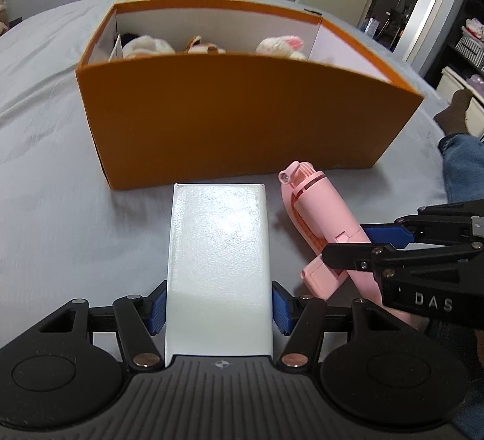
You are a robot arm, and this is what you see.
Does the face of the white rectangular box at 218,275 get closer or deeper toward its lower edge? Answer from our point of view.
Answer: Closer.
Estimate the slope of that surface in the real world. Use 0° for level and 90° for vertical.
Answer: 10°.
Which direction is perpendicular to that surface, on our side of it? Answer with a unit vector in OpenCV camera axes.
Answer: x=0.08, y=-0.38, z=-0.92
